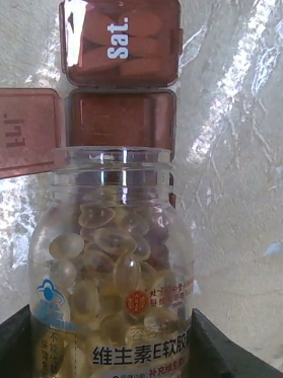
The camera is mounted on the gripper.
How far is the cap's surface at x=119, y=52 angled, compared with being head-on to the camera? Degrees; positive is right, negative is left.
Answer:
4
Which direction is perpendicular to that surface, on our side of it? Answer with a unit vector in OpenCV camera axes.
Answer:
(0.13, 0.27, -0.96)
